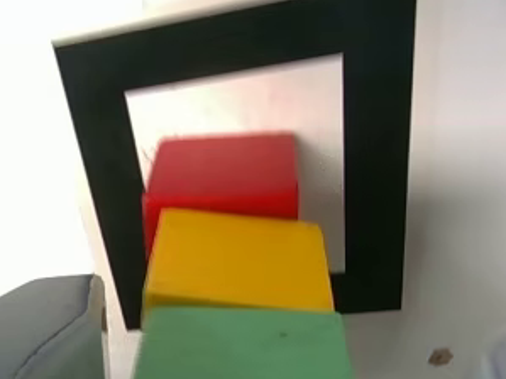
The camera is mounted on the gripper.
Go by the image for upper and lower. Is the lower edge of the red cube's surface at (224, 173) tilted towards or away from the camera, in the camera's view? Towards.
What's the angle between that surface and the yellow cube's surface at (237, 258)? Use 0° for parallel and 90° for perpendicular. 6 degrees.
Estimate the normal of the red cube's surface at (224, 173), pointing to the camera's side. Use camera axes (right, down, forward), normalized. (-0.01, -0.90, -0.44)
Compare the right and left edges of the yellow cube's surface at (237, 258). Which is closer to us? Left.
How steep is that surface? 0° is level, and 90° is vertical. 90 degrees.
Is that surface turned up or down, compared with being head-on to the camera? Up.
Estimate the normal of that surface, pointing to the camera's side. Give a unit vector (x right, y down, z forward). (0.09, -0.90, -0.43)
